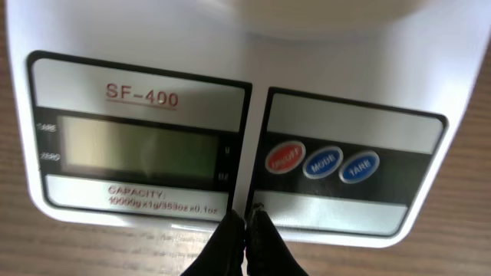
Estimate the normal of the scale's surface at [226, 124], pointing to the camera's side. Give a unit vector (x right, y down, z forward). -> [0.06, 0.34, -0.94]
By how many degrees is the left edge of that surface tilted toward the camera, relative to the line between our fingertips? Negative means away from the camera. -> 4
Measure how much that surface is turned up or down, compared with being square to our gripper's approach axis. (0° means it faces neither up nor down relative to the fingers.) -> 6 degrees up
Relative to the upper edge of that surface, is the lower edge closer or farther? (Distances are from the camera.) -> Farther
